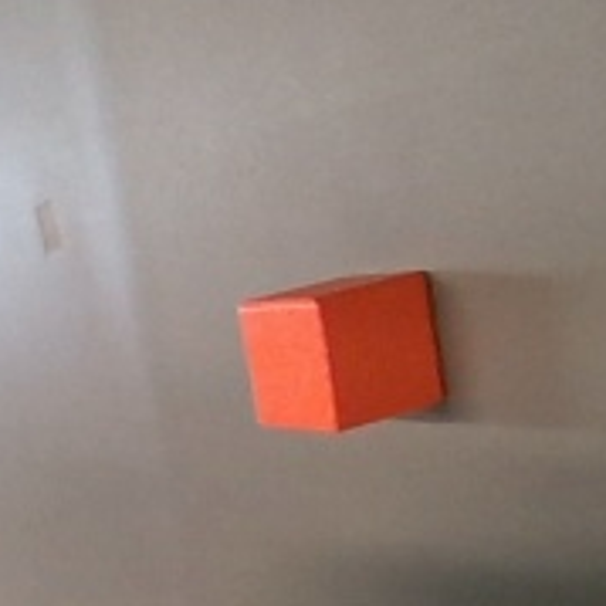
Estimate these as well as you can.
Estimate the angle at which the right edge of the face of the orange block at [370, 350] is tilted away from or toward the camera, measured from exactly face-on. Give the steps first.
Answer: Normal (right, down, forward): x=0.60, y=-0.04, z=-0.80
Result: 39 deg away from the camera
